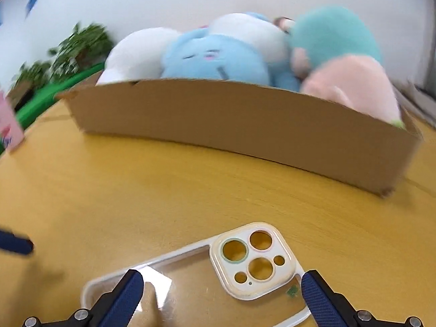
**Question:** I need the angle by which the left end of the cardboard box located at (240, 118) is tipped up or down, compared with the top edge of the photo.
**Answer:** up by 11 deg

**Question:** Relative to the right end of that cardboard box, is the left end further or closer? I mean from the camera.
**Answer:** further

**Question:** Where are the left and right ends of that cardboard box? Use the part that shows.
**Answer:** (59, 111) and (411, 178)

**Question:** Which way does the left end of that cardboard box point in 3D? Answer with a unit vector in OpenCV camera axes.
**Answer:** x=-0.92, y=-0.23, z=0.31

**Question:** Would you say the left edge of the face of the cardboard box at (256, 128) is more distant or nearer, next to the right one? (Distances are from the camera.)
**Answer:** more distant

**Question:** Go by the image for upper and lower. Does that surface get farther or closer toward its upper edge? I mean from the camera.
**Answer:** closer

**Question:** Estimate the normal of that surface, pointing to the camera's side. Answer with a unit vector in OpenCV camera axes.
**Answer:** x=-0.38, y=0.65, z=-0.66

